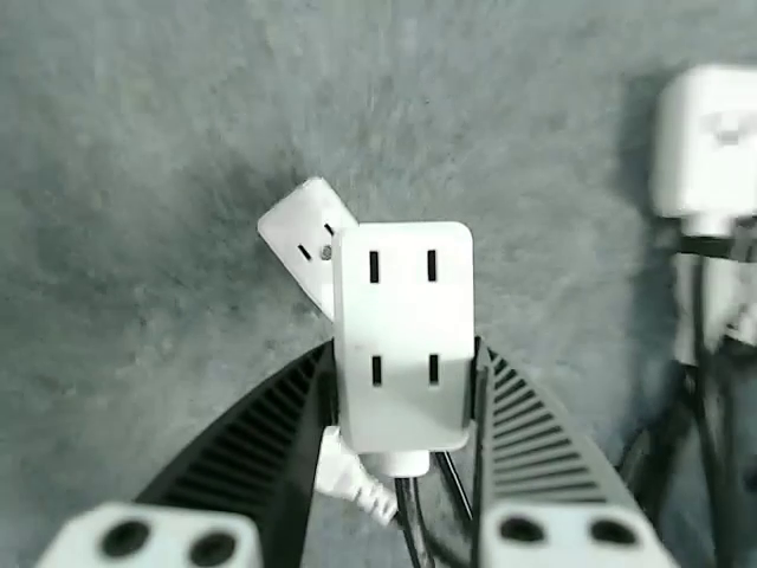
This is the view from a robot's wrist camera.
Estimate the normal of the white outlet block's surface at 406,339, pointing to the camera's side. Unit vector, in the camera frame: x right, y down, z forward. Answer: (0.01, 0.19, -0.98)
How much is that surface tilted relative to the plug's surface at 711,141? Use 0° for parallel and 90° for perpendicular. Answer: 5 degrees
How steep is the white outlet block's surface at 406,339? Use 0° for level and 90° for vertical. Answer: 10 degrees
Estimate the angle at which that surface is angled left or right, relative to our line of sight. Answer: 4 degrees right
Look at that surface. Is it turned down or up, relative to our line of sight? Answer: down
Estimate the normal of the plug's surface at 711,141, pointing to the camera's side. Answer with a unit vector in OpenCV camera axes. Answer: (-0.06, 0.14, -0.99)
